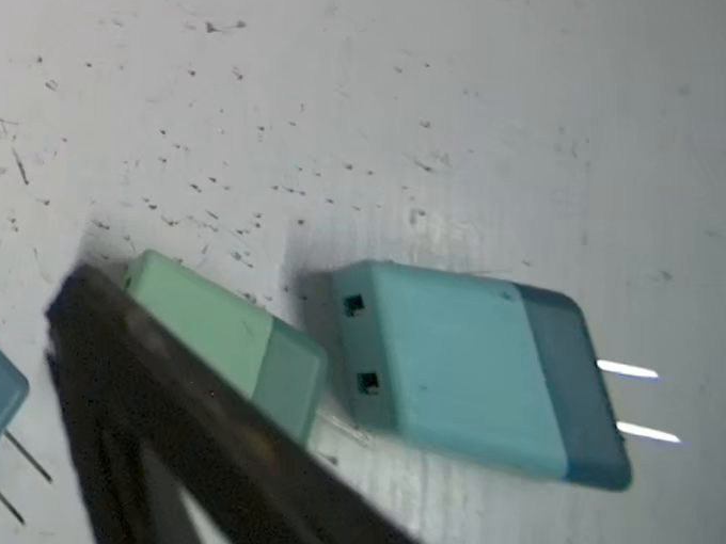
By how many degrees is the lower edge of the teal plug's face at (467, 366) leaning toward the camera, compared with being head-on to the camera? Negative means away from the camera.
9
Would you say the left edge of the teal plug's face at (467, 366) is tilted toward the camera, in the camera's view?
Yes.
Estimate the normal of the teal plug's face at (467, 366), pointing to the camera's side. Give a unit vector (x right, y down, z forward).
[0.37, -0.20, -0.91]
